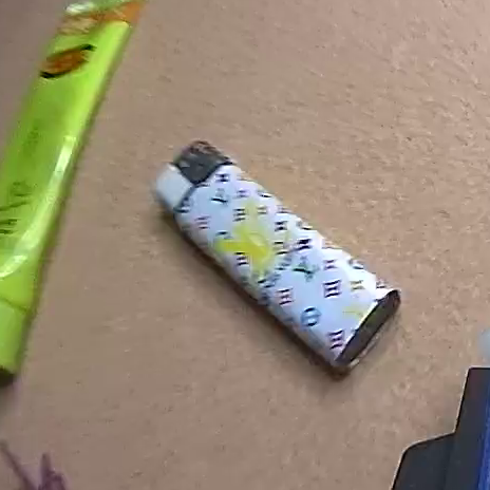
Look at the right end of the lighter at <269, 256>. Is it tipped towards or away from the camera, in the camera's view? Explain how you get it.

Ends: right <373, 344>; left <169, 163>
Axis, left to right (right, down, forward): [0.59, 0.52, -0.61]
Result: towards

